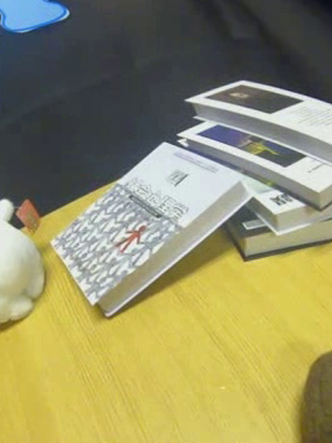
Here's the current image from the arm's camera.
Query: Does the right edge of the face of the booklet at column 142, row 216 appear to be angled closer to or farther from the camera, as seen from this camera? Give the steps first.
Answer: Normal (right, down, forward): (-0.48, -0.62, -0.62)
Result: closer
